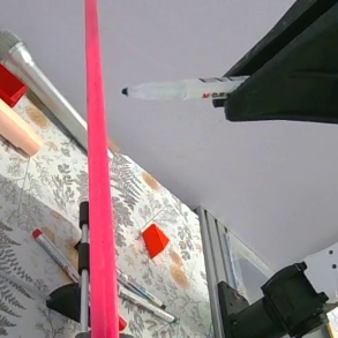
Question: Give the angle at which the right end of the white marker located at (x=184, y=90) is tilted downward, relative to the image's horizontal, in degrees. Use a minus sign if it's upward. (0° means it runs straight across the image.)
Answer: -3

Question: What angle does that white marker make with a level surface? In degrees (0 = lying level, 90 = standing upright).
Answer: 40 degrees

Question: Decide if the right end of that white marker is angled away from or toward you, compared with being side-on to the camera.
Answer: away from me

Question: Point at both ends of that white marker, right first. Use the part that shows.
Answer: (x=247, y=86) and (x=122, y=93)

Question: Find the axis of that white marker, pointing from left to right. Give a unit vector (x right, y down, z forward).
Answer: (0.97, -0.06, 0.23)

